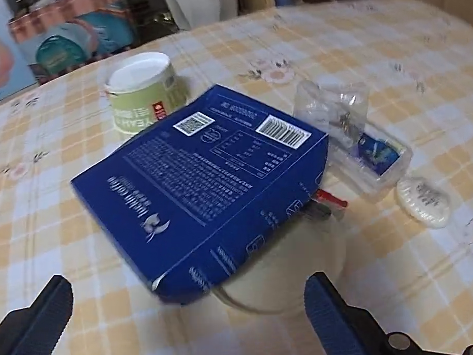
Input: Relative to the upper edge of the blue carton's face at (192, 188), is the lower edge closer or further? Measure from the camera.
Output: Closer.
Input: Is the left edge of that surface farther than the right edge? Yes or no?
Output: Yes.
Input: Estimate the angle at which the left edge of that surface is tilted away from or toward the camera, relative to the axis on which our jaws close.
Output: Away by 12°.
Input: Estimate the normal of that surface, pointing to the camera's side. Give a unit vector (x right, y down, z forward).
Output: x=-0.09, y=-0.72, z=-0.69
